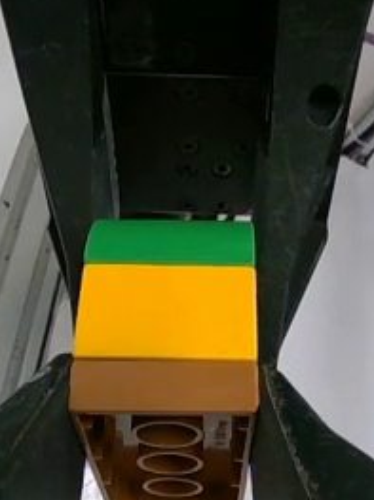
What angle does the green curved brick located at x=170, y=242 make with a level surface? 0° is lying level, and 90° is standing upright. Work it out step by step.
Ends: right x=253, y=244; left x=86, y=241
Axis, left to right (right, down, forward): (1.00, 0.02, -0.01)
Up: (0.47, -0.59, -0.66)
Result: 28 degrees
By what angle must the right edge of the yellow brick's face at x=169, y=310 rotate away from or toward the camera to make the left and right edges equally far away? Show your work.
Normal (right, down, forward): (-0.03, -0.62, -0.78)
Result: Turn it 3 degrees away from the camera
